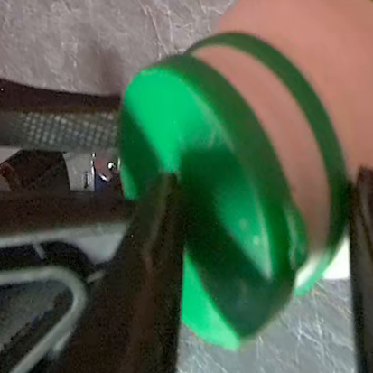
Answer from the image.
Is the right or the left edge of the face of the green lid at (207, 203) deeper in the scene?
The left edge.
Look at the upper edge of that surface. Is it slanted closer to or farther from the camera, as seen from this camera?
Closer to the camera.
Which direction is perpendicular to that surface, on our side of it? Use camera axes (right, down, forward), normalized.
x=-0.76, y=0.34, z=-0.56
